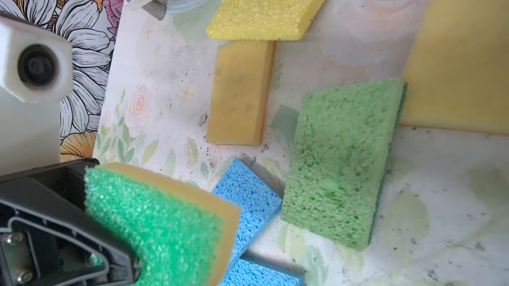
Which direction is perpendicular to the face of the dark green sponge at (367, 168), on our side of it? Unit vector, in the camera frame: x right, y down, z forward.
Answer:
[-0.72, -0.12, -0.69]
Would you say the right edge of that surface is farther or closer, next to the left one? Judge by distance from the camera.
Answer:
Closer.
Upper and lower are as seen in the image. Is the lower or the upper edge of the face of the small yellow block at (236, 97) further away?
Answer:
Upper.
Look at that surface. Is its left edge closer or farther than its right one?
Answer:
Farther.
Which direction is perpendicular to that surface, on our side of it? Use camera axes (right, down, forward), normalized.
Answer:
[-0.48, -0.17, -0.86]
